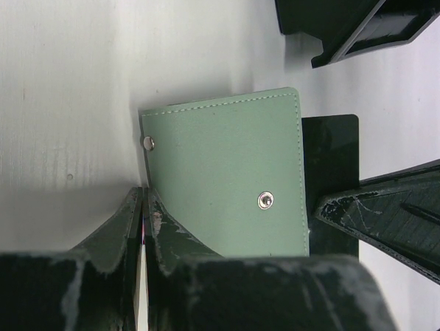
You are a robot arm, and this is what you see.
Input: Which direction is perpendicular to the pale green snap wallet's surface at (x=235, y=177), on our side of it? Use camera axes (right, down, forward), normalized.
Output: (0.39, 0.11, -0.91)
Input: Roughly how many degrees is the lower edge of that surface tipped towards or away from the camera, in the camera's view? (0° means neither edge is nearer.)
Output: 9 deg away from the camera
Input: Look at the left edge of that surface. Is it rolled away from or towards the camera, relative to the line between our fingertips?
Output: towards the camera
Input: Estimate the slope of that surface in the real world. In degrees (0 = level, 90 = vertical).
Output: 21 deg
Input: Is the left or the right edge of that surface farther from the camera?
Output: the right edge
